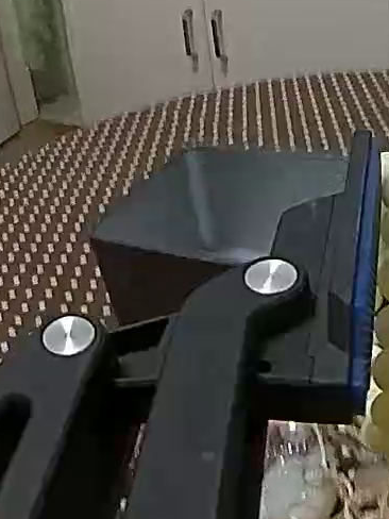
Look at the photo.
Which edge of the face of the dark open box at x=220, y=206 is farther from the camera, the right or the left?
Left.
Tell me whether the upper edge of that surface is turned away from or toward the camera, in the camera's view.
Away.
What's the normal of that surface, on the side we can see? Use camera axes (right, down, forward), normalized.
[-0.17, -0.83, -0.53]
